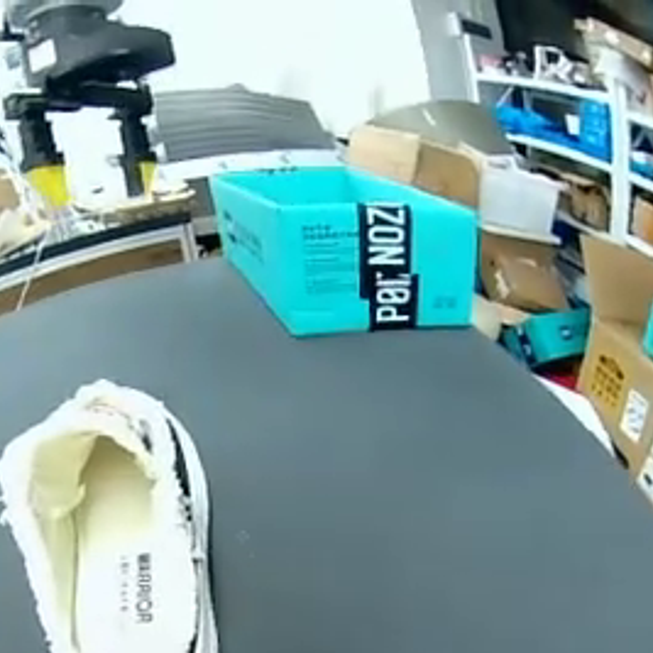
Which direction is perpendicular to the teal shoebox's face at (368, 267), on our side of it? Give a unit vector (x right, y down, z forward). [0.34, 0.39, -0.86]
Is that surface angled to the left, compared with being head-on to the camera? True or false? false
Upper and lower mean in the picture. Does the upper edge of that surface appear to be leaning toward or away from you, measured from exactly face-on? toward
